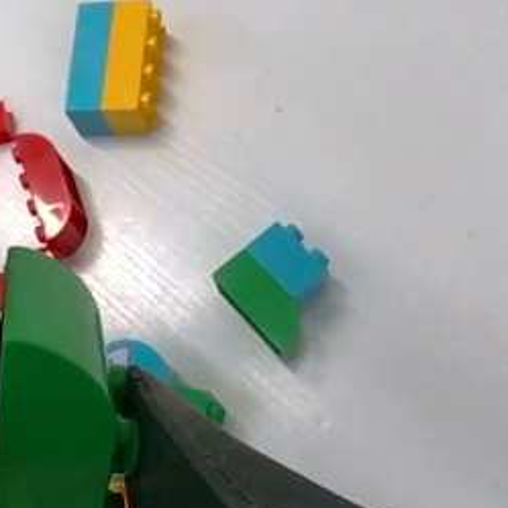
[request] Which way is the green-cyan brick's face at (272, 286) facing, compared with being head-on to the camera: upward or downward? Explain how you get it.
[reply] Normal (right, down, forward): x=-0.06, y=-0.29, z=-0.96
Result: Up
